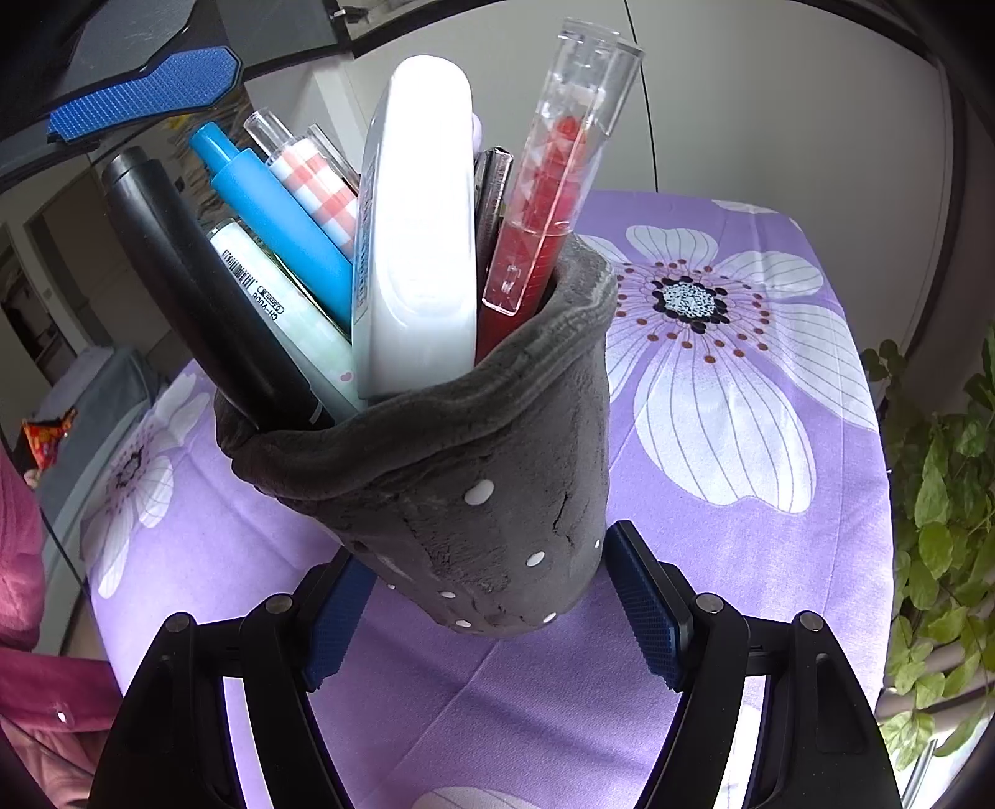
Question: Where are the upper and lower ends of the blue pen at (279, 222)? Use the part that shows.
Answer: (201, 127) and (364, 319)

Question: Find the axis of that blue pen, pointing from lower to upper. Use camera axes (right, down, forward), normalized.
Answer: [-0.43, -0.58, -0.69]

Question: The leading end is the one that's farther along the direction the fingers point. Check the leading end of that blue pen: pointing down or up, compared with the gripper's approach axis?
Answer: Down.

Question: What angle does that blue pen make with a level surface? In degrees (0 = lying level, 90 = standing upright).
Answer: 77°.

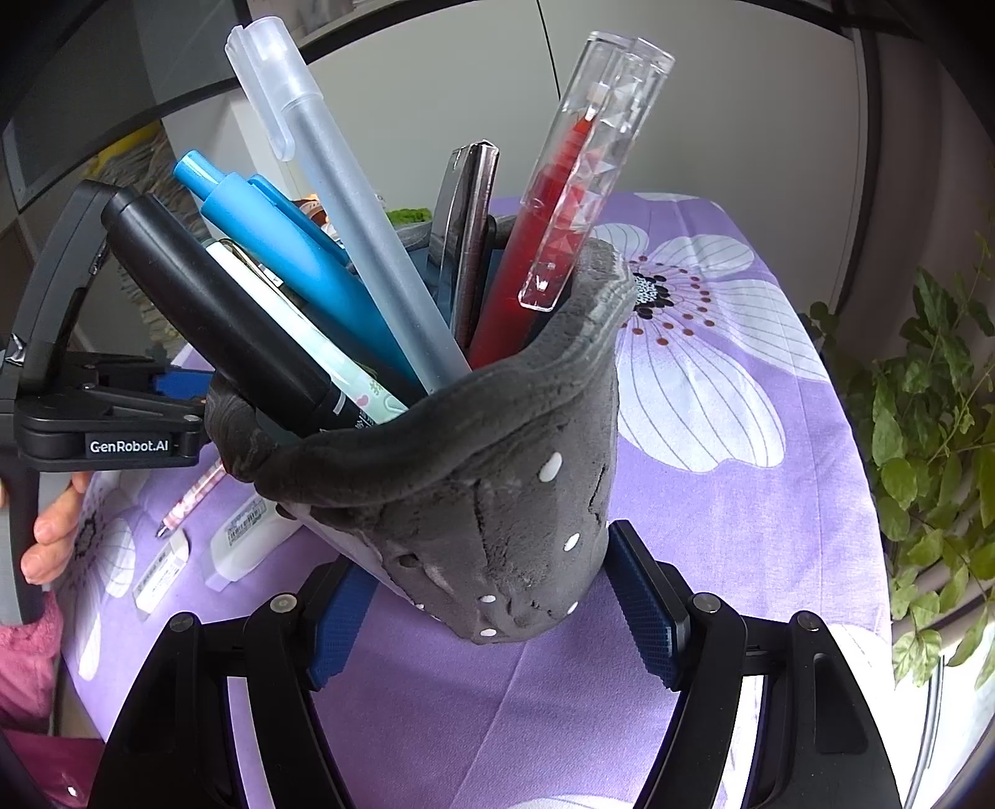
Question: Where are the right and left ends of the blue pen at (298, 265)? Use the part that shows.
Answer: (418, 379) and (186, 153)

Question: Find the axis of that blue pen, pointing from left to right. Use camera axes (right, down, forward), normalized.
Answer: [0.55, 0.58, 0.60]

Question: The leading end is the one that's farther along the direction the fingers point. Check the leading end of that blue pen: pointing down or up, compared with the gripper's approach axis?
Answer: Down.

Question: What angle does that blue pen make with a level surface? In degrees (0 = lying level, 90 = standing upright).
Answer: 68°.

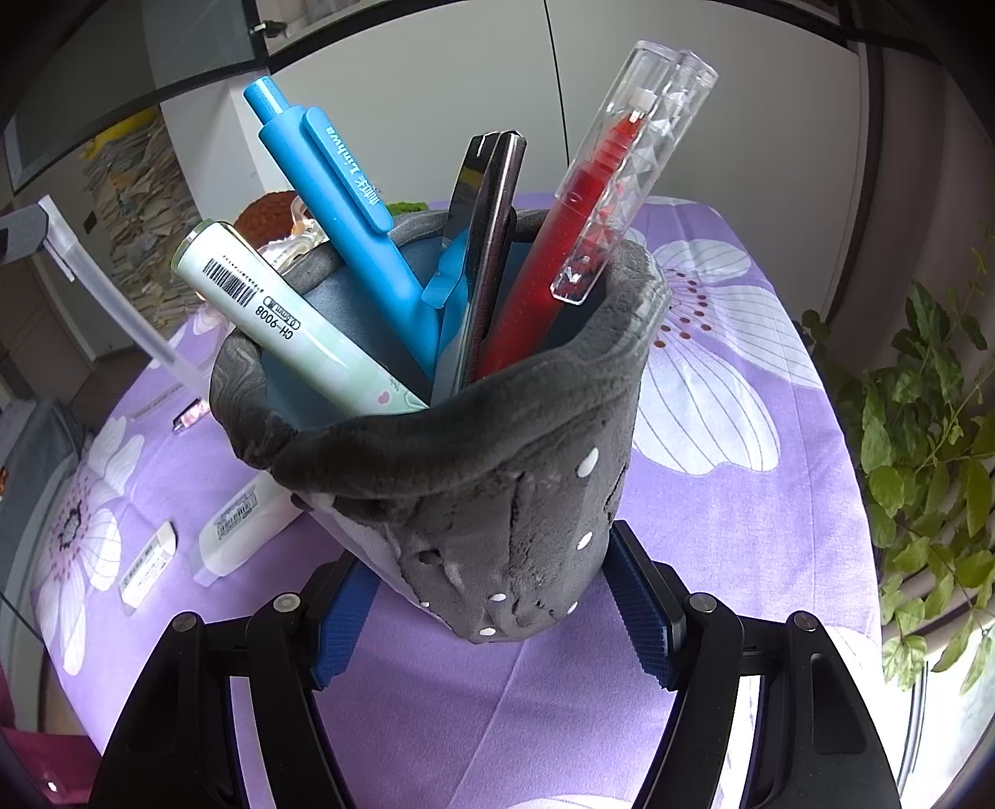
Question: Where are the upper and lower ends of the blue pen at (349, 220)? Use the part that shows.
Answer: (258, 78) and (446, 368)

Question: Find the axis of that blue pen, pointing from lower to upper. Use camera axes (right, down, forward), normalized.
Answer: [-0.40, -0.68, -0.62]

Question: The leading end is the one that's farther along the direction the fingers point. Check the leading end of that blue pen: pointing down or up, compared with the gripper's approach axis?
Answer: Down.

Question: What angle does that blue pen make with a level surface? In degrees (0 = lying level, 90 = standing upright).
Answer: 74°.

